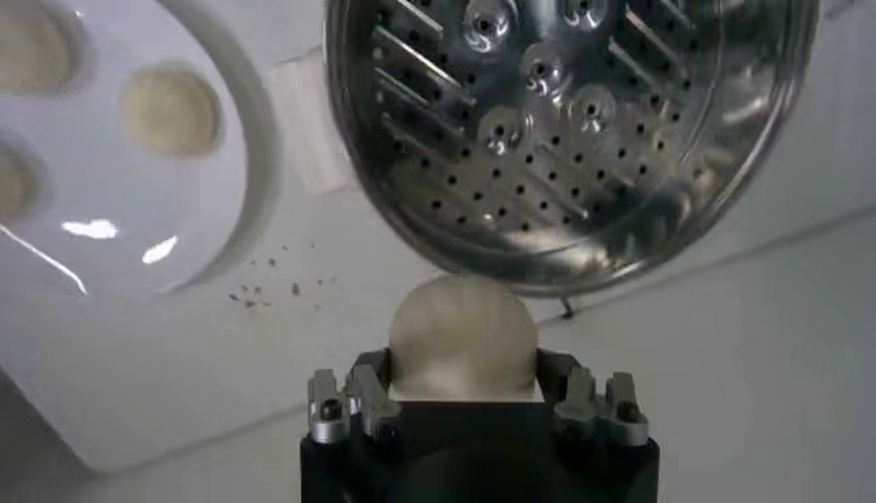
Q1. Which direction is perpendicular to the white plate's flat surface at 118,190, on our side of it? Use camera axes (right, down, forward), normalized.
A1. x=0.08, y=0.36, z=-0.93

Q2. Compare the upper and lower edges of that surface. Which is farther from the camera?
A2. Lower

